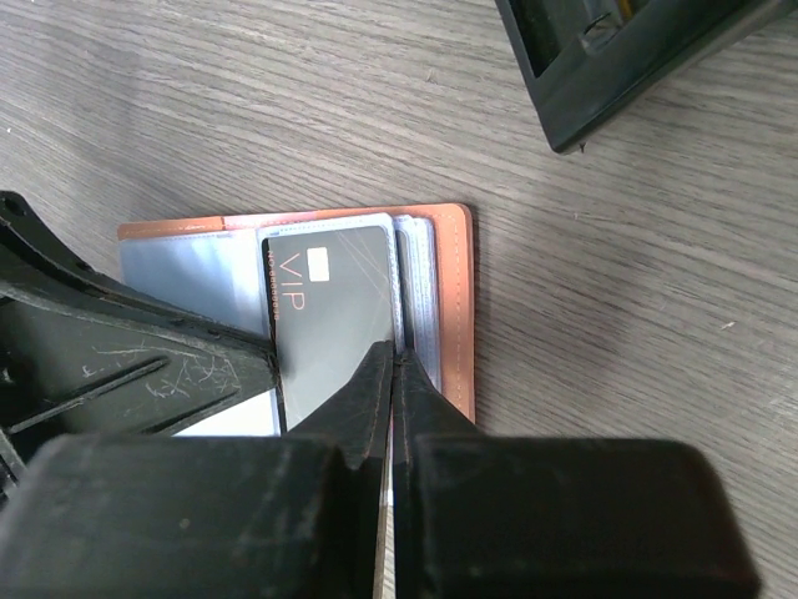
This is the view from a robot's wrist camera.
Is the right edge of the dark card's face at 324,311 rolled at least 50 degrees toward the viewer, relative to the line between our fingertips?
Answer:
no
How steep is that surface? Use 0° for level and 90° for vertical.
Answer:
3 degrees
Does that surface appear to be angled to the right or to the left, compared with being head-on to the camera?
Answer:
to the left
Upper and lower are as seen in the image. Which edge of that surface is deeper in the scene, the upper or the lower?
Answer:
the lower edge
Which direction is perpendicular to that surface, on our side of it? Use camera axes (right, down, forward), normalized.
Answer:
[-0.46, 0.20, -0.87]
